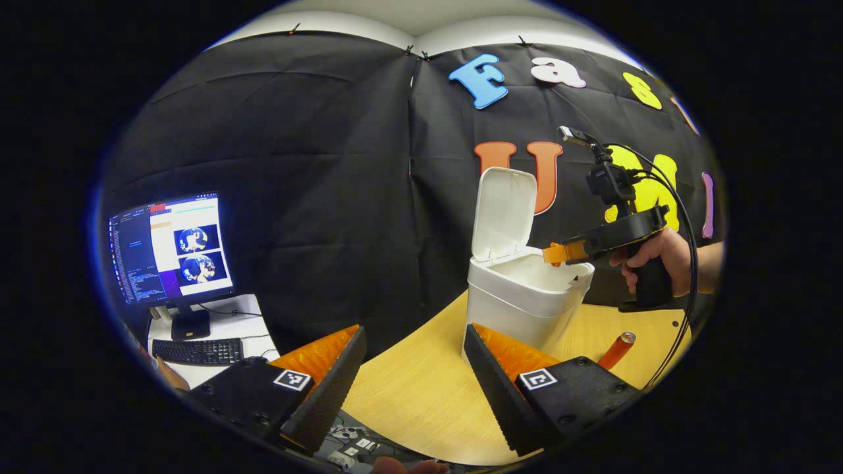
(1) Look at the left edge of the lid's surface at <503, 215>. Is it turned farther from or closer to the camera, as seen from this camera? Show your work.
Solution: Normal (right, down, forward): (0.51, 0.28, -0.81)
Result: closer to the camera
